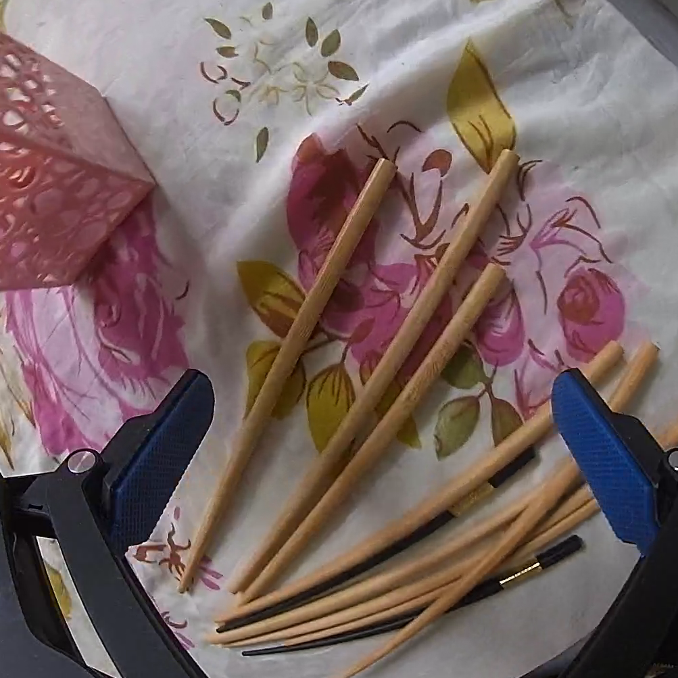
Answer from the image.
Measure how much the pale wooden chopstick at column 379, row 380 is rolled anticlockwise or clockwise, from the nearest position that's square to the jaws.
clockwise by 31 deg
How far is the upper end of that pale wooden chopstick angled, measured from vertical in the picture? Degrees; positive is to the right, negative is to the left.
32
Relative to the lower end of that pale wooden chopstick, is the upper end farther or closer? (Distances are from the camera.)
closer
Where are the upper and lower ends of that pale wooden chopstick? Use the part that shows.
column 512, row 152 and column 235, row 595
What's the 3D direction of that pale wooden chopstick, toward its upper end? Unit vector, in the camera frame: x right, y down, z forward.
x=0.49, y=-0.84, z=-0.24
